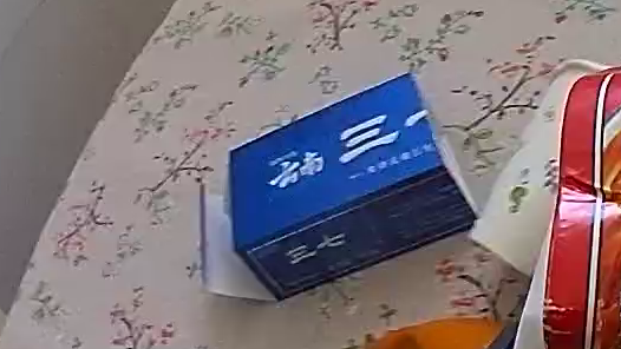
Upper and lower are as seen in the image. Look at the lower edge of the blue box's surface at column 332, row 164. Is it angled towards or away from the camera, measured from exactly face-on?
towards the camera
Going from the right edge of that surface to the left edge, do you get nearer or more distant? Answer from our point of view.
more distant
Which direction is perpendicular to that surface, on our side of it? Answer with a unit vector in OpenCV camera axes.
(-0.43, -0.53, -0.73)
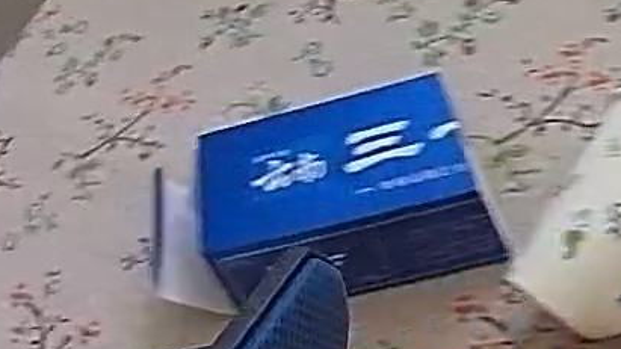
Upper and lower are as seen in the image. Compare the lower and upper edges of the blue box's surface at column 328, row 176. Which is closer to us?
the lower edge
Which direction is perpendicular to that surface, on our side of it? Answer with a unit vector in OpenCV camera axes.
(-0.30, -0.54, -0.78)
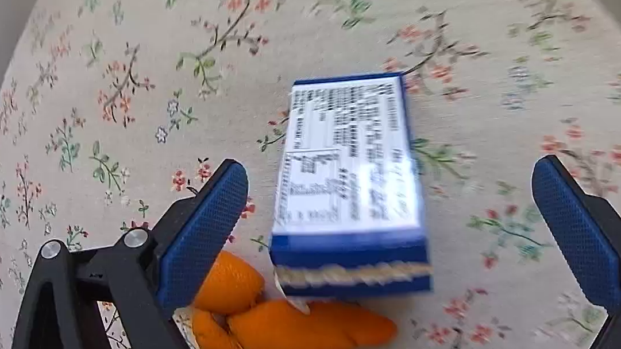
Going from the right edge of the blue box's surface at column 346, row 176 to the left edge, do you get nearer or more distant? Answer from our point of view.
more distant
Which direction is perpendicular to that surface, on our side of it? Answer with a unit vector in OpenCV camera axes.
(-0.24, -0.54, -0.80)
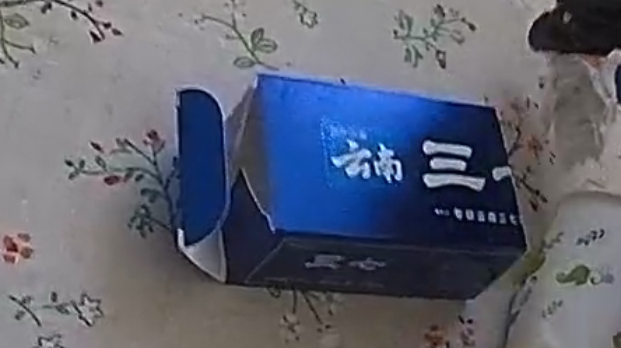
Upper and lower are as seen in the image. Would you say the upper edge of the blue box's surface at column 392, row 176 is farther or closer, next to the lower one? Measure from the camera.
farther
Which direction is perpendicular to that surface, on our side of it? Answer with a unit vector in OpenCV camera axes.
(0.46, -0.38, -0.80)
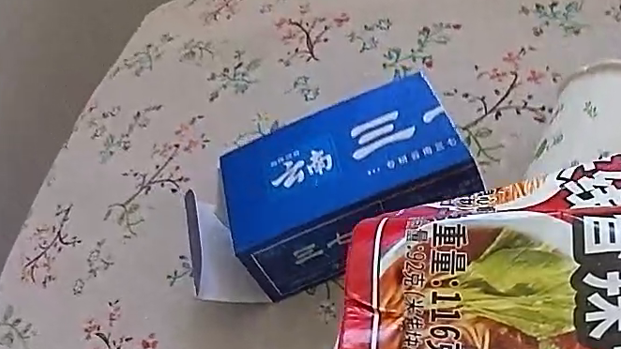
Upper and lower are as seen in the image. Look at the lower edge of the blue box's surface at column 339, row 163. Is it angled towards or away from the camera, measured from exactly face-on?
towards the camera
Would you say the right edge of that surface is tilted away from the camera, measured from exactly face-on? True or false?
false
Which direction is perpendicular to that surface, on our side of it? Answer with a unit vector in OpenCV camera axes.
(-0.36, -0.60, -0.72)
